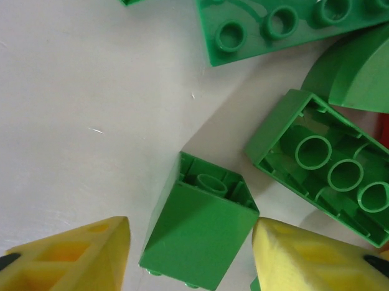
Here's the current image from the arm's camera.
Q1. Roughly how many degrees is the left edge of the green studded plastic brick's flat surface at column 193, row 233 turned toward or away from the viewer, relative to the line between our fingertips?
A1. away from the viewer by 2 deg

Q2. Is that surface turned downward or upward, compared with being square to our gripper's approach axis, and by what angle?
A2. upward by 11 deg

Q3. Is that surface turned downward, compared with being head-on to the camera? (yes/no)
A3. yes

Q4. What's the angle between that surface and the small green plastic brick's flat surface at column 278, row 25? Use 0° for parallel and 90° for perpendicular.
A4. 4 deg

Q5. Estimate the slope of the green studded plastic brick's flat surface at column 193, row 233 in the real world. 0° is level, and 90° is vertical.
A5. 2 deg

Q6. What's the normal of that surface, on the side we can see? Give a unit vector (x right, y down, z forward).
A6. [-0.02, 0.29, -0.96]

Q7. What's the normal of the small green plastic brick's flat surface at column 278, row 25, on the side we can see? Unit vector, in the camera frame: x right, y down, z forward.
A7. [-0.01, 0.36, -0.93]

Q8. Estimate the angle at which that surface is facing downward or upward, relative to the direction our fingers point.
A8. upward by 7 deg

